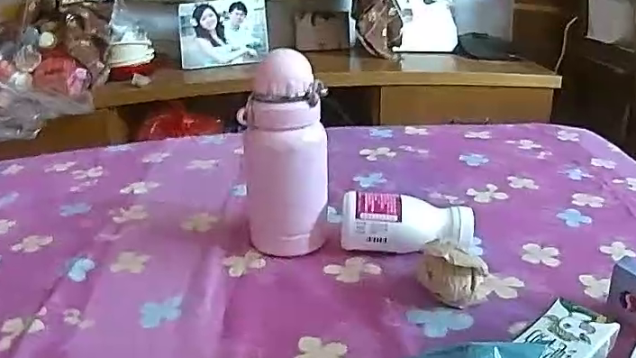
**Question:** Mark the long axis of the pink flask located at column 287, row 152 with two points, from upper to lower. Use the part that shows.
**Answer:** column 287, row 49 and column 288, row 255

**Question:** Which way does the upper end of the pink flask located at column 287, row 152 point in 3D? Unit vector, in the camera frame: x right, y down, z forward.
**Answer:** (0.01, -0.96, -0.29)

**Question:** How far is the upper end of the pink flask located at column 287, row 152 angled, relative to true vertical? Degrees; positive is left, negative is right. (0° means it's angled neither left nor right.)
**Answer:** -2

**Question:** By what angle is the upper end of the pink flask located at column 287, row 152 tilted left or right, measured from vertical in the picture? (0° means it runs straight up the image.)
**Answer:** 0 degrees

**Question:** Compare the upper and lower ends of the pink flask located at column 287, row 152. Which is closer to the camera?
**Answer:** Upper

